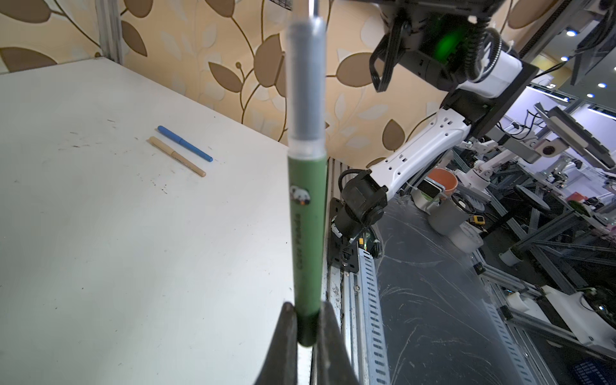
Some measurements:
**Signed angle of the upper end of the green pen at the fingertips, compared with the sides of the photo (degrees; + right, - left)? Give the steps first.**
Ends: upper (x=304, y=3); lower (x=310, y=346)
Result: -1

